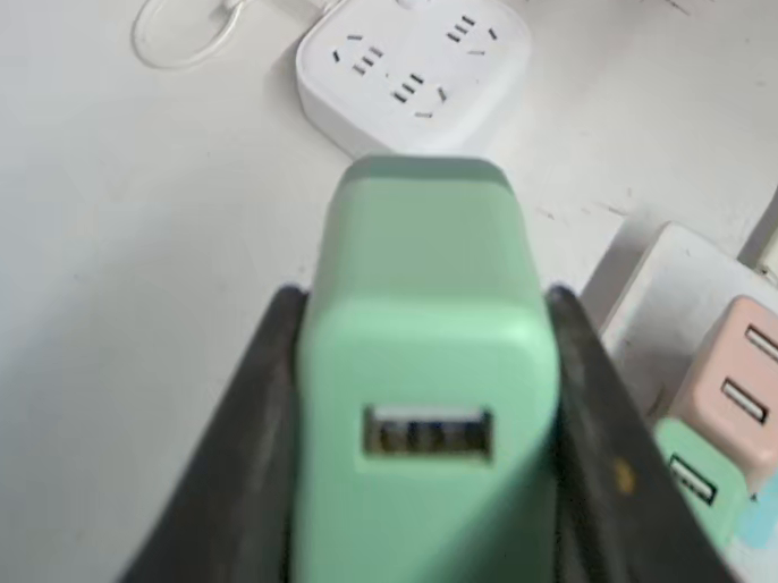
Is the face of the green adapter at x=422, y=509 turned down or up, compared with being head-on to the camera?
down
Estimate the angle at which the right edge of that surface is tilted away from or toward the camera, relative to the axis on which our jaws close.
1 degree away
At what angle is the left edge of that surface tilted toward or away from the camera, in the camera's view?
2 degrees toward
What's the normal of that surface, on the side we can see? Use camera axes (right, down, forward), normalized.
[-0.01, 0.42, -0.91]
